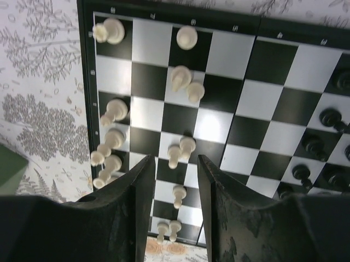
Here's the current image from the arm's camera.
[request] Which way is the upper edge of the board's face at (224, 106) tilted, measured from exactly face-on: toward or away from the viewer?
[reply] Toward the viewer.
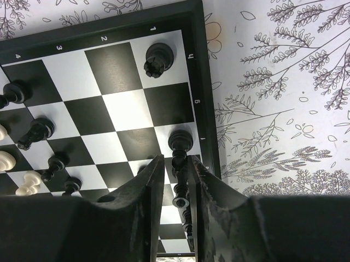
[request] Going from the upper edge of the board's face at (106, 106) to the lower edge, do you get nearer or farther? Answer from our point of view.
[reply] Farther.
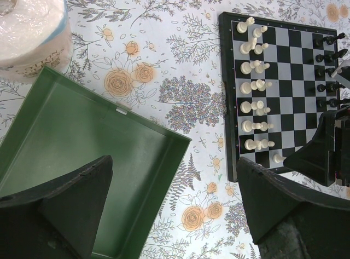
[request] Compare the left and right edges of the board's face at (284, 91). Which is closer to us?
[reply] The left edge.
